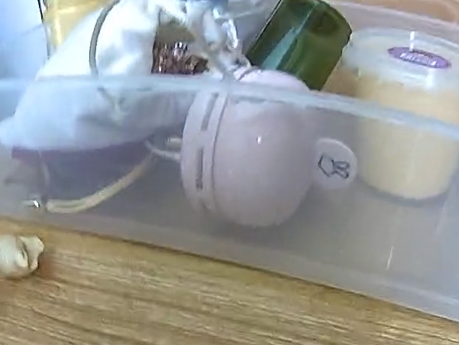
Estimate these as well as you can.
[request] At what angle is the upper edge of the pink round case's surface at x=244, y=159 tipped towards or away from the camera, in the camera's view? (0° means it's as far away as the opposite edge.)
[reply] 35° towards the camera
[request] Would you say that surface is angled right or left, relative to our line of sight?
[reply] Left
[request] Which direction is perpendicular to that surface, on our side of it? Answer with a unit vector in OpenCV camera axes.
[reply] x=-0.35, y=0.56, z=-0.75
